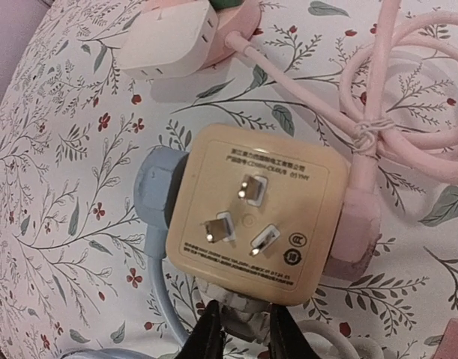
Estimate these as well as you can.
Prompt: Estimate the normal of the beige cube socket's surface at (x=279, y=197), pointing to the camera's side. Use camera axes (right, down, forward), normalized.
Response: [-0.27, -0.12, -0.96]

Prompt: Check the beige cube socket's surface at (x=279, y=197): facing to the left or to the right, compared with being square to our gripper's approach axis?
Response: to the left

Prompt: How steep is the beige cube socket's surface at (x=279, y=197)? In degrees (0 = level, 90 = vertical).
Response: 6°

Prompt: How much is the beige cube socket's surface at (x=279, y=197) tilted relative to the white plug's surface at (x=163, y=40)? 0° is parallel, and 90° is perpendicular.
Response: 7°

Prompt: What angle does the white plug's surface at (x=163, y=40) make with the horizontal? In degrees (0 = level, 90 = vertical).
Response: 1°

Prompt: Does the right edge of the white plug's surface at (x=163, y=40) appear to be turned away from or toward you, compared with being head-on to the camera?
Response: toward me

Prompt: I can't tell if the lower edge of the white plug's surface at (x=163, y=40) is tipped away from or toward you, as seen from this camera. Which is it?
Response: toward me

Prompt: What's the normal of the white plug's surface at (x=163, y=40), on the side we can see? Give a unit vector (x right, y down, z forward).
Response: [-0.36, -0.19, -0.92]

